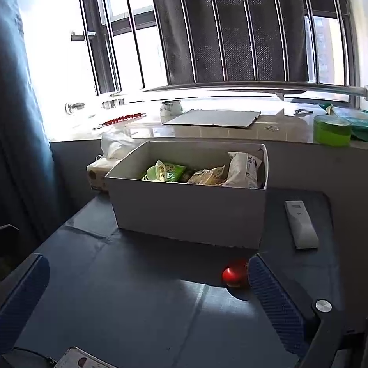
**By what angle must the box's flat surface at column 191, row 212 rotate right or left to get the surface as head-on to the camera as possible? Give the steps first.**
Normal (right, down, forward): (-0.34, 0.45, -0.83)
Result: turn it right by 22°

